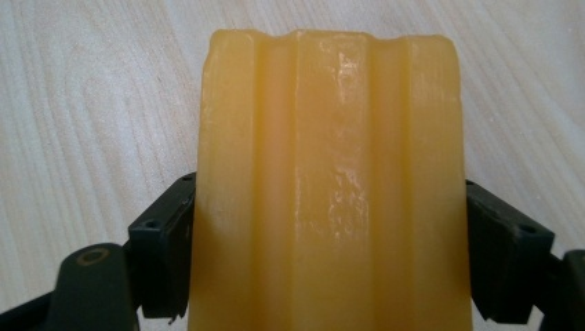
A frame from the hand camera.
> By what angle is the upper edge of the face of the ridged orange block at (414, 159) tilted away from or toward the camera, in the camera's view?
5° away
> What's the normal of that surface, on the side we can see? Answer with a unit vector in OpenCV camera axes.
[-0.02, -0.06, -1.00]
